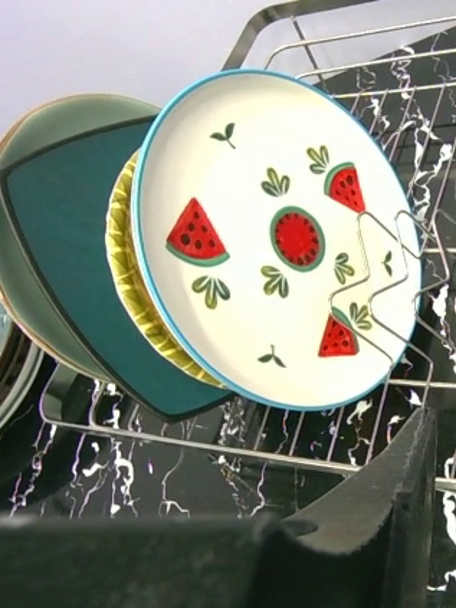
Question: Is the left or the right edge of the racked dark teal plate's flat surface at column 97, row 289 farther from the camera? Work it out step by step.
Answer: Normal (right, down, forward): (0.38, -0.20, -0.90)
Result: right

